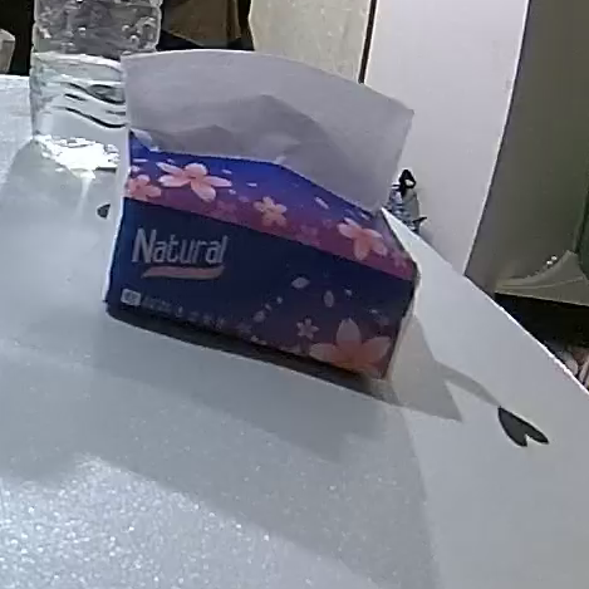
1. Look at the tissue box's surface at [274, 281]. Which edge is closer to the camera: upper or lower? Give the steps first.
Normal (right, down, forward): x=0.10, y=0.38, z=-0.92
Result: the upper edge
